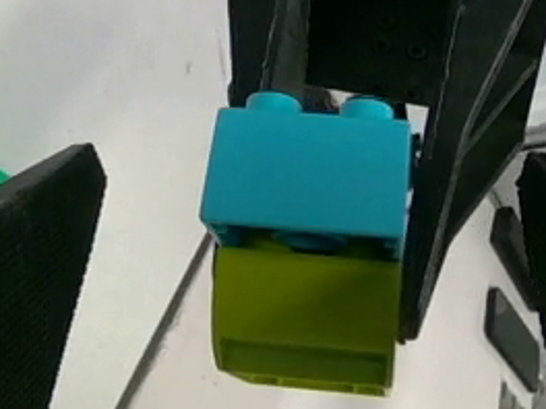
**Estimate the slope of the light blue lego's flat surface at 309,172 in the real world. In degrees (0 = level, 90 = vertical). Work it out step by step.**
Normal (right, down, forward): [-0.12, -0.28, -0.95]
Up: [0.80, -0.17, -0.58]
Result: 60°

